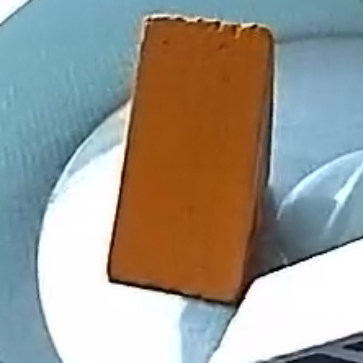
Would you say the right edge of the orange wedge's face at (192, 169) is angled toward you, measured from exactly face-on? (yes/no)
Yes
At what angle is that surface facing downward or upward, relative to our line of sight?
Up by 6 degrees
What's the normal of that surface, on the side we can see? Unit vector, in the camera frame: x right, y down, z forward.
[-0.16, -0.09, -0.98]
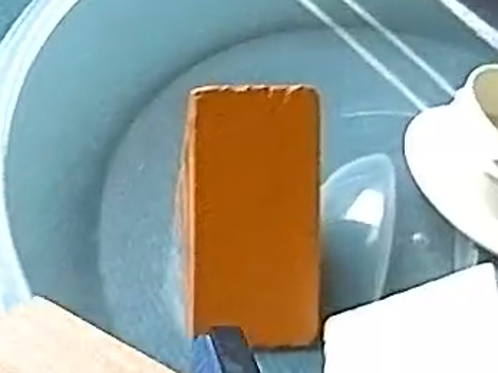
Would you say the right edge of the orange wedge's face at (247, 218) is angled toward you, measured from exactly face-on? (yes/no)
No
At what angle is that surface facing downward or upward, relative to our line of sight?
Down by 7 degrees
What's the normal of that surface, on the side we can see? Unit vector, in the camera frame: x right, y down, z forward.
[0.22, 0.08, -0.97]
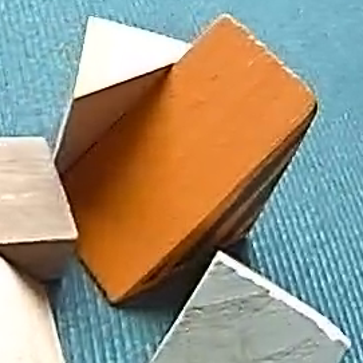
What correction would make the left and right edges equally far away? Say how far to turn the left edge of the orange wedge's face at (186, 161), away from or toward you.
Turn it toward me by 17 degrees
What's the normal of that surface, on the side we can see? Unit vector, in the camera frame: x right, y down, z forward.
[-0.28, -0.28, -0.92]
